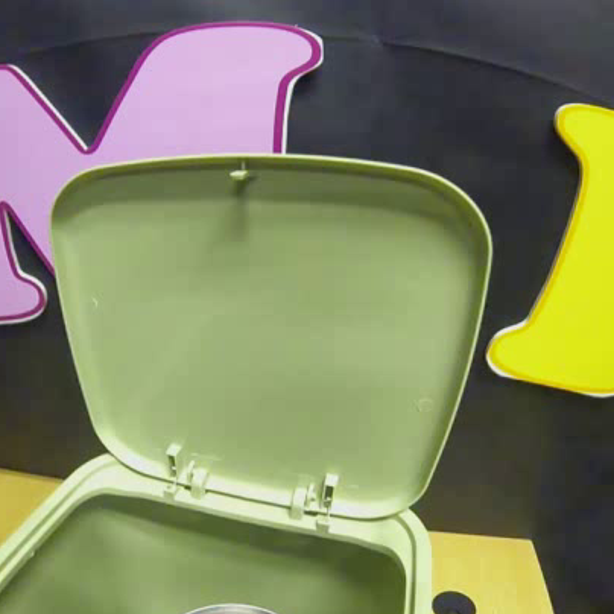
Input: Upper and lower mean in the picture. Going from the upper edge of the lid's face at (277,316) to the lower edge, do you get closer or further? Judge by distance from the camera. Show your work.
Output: Normal (right, down, forward): x=-0.19, y=0.31, z=-0.93
Result: further
